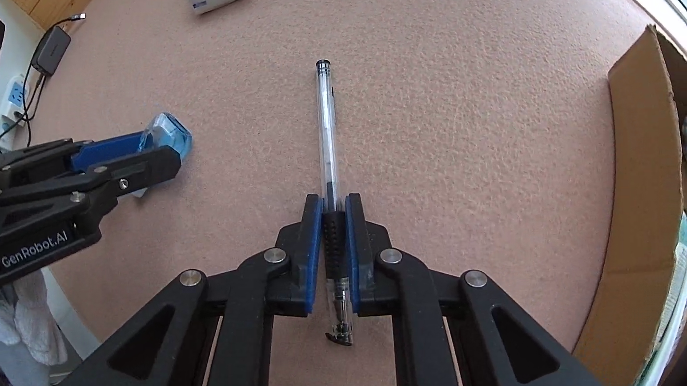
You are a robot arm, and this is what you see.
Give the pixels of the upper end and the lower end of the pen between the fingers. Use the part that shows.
(x=322, y=60) and (x=341, y=346)
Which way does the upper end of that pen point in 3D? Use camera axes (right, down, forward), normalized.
[-0.08, -0.98, 0.17]
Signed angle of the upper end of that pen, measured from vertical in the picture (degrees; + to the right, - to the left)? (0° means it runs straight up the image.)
-4
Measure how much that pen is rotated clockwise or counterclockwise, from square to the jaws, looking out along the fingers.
5 deg CCW
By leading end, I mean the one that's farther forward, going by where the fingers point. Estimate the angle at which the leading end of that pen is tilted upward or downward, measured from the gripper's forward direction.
52 deg up
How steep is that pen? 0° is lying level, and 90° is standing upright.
1 deg
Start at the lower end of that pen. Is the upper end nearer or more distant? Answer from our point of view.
more distant
